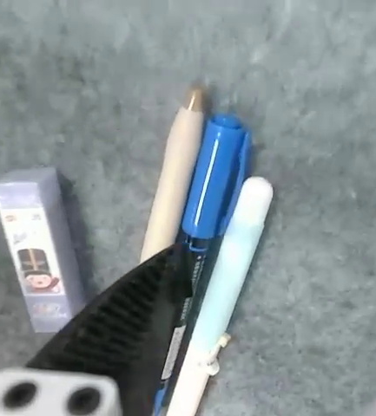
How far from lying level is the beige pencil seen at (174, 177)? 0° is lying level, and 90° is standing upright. 5°
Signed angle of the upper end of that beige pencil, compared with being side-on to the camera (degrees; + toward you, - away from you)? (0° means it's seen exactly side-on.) 16
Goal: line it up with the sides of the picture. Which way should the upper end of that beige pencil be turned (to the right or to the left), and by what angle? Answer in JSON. {"turn": "left", "degrees": 15}
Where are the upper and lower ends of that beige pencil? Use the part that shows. (198, 87) and (151, 264)
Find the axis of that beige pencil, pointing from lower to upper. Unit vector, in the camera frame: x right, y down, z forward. [0.25, -0.91, -0.33]
